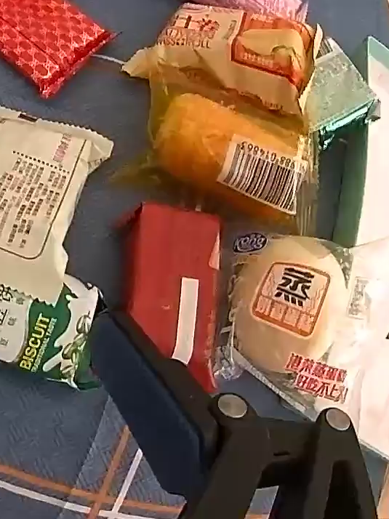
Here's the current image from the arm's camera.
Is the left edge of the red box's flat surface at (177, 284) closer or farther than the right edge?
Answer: closer
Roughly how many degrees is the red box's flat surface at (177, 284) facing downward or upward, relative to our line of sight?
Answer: up by 11 deg
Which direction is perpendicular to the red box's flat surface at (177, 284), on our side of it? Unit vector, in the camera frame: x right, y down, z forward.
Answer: (0.41, -0.22, -0.88)
